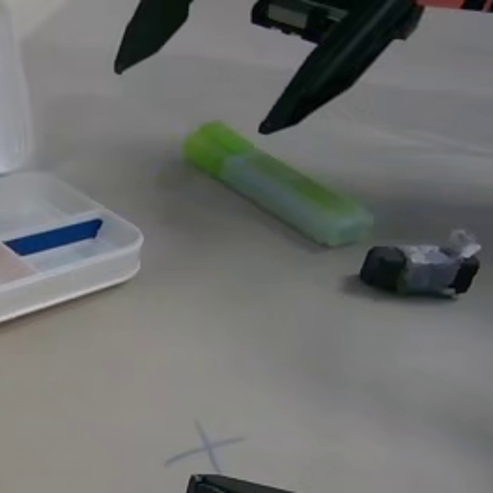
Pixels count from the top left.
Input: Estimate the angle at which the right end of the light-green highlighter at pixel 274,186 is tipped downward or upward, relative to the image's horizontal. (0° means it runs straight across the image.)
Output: 31 deg downward
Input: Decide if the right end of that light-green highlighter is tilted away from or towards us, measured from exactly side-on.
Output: towards us
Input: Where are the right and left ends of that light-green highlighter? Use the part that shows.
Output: 362,239 and 190,134
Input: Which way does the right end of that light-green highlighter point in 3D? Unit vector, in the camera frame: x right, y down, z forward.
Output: [0.67, 0.52, -0.53]
